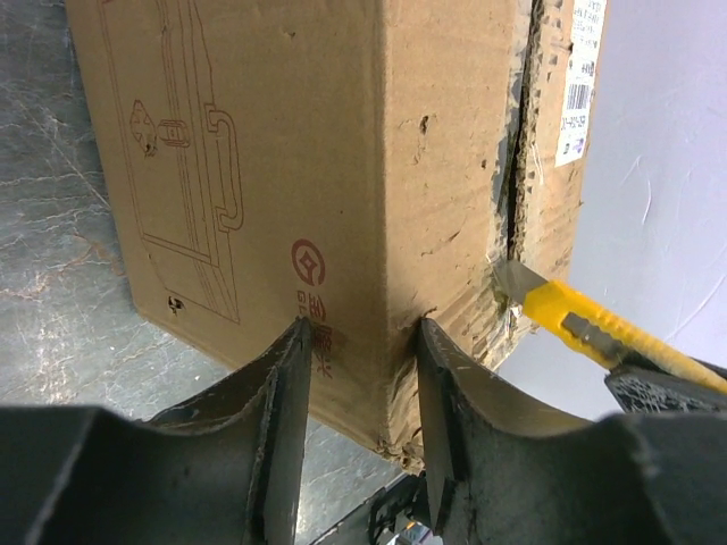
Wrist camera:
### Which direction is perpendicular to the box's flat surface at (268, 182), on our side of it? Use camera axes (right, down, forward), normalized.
[-0.65, 0.31, -0.70]

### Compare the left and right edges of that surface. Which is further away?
Left.

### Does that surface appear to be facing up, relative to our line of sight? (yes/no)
No.

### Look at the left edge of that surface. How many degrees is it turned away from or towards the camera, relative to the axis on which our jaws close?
40° away.

